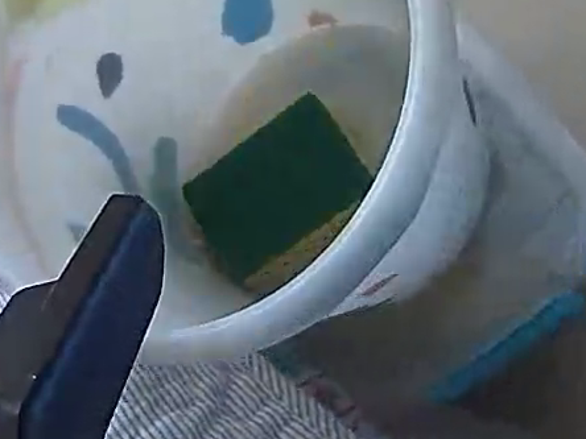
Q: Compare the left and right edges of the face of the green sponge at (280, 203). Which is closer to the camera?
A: Right
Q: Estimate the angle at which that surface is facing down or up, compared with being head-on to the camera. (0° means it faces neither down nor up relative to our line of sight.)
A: 2° up
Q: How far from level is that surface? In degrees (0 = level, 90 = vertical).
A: 9°
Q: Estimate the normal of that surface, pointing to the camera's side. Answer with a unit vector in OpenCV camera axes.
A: [-0.30, -0.01, -0.95]
